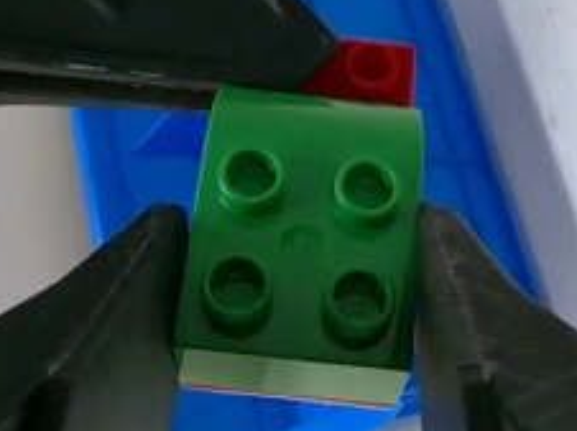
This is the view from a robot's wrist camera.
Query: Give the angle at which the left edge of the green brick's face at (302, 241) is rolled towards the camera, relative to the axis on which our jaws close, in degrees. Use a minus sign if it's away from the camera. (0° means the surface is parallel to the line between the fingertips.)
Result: 2
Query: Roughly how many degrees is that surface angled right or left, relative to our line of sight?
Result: 0 degrees.
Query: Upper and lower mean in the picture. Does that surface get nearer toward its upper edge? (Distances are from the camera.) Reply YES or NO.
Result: NO
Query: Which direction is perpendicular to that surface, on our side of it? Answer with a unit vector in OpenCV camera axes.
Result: x=-0.01, y=-0.47, z=-0.88
